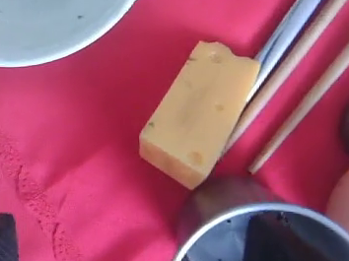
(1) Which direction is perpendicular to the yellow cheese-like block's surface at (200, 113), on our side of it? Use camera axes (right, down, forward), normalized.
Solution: x=0.24, y=-0.51, z=-0.83
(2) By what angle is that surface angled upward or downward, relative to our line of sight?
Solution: 34 degrees up
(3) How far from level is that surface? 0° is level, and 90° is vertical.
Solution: 39 degrees
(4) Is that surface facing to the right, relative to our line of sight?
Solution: yes
